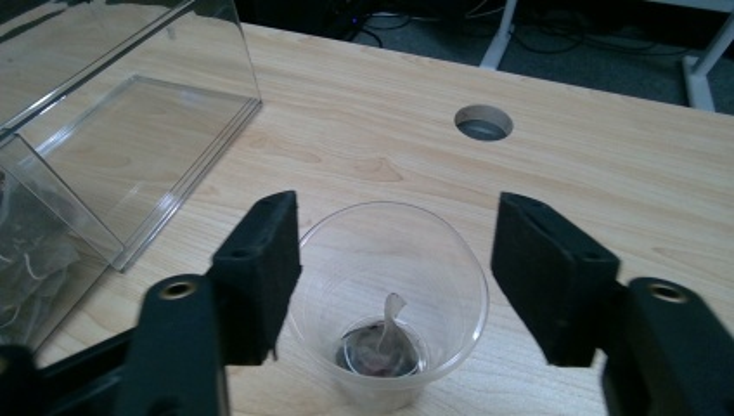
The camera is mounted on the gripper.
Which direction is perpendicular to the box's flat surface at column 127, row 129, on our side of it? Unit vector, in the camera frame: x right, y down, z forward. (0.95, 0.24, -0.21)
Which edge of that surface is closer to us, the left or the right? The left edge
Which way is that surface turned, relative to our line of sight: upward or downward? Downward
